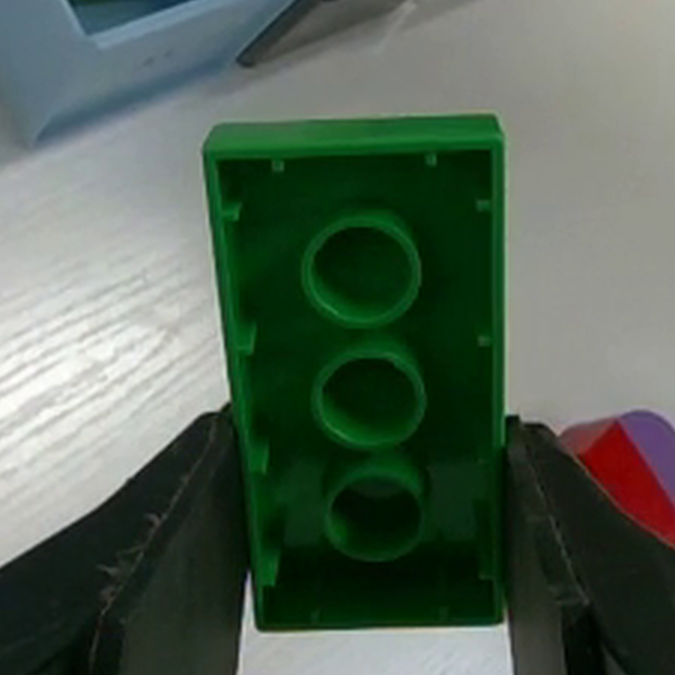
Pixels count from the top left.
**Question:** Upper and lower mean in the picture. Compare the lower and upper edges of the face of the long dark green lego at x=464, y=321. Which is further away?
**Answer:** The lower edge

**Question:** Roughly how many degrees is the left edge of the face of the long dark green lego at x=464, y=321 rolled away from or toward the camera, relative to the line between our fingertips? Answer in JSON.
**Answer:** {"direction": "away", "degrees": 1}

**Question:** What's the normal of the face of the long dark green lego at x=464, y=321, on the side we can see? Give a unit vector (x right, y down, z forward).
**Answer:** x=-0.08, y=0.39, z=-0.92

